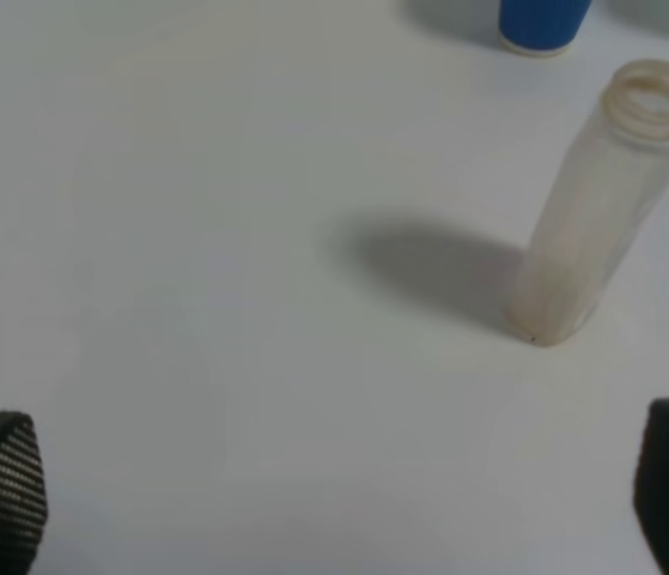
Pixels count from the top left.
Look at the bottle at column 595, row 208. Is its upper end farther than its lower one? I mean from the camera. No
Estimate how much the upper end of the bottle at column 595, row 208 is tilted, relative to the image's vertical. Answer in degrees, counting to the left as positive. -24
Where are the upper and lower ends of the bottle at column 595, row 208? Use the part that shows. column 661, row 60 and column 534, row 343
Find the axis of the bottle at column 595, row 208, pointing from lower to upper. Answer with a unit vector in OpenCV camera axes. (0.02, -0.59, -0.81)
